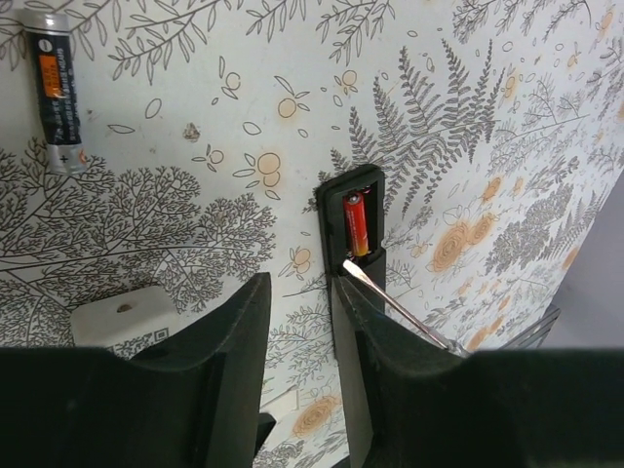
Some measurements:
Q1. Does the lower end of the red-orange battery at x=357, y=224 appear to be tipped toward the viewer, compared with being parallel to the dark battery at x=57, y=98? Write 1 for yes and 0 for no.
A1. 0

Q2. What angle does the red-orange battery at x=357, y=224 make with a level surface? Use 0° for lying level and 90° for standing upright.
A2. 1°

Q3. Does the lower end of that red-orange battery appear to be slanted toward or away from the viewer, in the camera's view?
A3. away

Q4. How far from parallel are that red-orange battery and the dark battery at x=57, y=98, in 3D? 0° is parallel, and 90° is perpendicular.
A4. 23°

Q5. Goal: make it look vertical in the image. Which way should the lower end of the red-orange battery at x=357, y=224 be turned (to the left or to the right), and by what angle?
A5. turn it 8° left

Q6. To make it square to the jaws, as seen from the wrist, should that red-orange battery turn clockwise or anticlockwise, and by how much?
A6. turn it 11° clockwise

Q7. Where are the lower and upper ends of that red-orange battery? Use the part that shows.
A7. x=361, y=256 and x=352, y=192

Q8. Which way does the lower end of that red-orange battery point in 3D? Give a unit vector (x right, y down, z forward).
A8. [0.18, 0.75, 0.64]

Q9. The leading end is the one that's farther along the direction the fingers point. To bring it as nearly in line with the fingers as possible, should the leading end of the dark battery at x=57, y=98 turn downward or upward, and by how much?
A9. turn it 68° down

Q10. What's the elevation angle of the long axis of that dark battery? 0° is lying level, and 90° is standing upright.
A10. 0°

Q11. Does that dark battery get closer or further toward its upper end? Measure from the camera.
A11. closer

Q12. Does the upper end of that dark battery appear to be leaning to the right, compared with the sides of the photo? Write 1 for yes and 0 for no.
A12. 0

